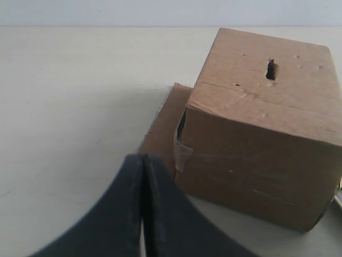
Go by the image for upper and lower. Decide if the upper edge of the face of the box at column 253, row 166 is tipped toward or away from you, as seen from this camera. toward
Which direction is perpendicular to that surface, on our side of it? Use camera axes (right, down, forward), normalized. (-0.24, 0.63, -0.74)
